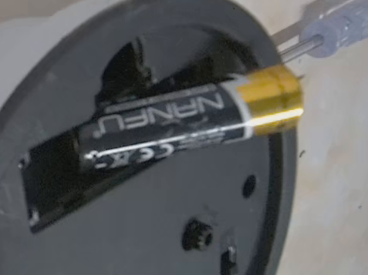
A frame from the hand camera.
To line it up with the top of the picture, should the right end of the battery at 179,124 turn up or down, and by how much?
Turn it down by 14 deg.

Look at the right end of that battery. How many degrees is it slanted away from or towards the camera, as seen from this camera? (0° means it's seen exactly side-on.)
Away by 42 deg.

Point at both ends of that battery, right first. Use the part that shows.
302,92 and 75,150

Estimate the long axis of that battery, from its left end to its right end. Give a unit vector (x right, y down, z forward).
[0.73, -0.20, 0.66]

